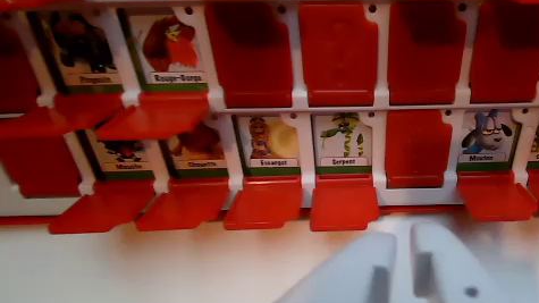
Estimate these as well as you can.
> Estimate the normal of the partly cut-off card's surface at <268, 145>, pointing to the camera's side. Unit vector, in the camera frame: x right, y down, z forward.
x=-0.18, y=0.51, z=-0.84
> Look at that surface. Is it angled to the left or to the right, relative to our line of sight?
Left
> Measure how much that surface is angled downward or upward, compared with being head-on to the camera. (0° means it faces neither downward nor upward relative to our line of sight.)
30 degrees down
